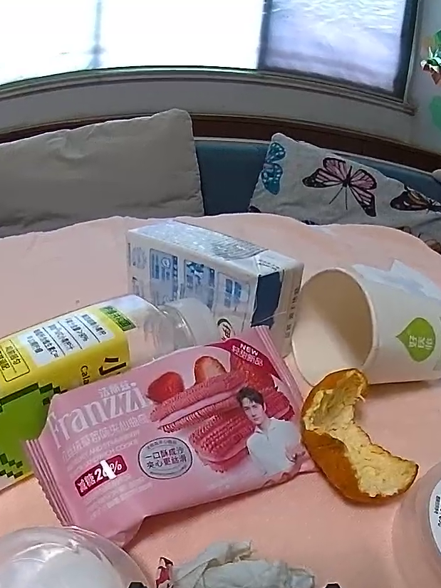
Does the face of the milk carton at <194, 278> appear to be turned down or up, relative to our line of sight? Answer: Down.
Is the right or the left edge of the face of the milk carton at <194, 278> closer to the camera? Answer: The right edge.
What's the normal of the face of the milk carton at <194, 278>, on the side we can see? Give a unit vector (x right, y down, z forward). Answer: [-0.68, 0.24, -0.69]
